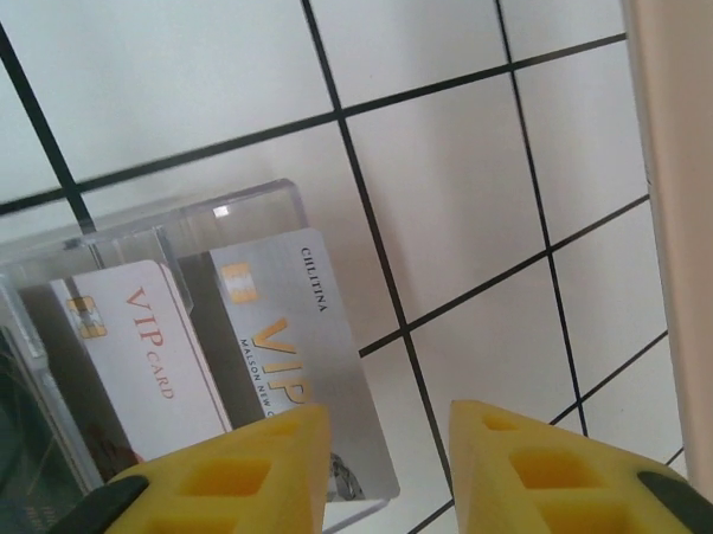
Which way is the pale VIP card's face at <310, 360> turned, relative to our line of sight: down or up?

Down

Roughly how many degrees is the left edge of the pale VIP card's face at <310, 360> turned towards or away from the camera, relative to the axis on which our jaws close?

1° away

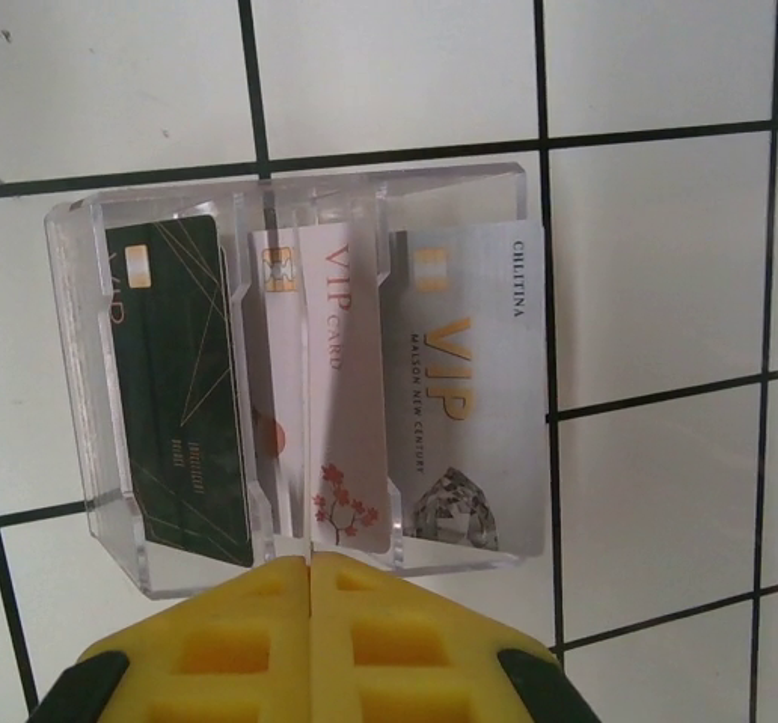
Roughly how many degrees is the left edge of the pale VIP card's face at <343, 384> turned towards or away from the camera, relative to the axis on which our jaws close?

22° away

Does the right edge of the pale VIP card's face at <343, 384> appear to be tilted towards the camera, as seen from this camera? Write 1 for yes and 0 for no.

1

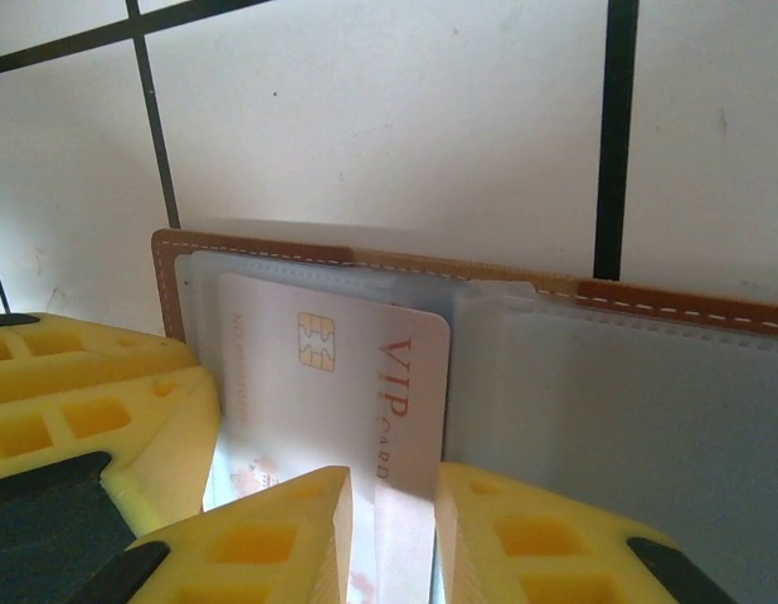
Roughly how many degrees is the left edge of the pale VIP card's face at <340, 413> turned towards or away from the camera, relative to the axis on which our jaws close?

29° away

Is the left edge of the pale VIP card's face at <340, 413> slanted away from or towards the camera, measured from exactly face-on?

Away

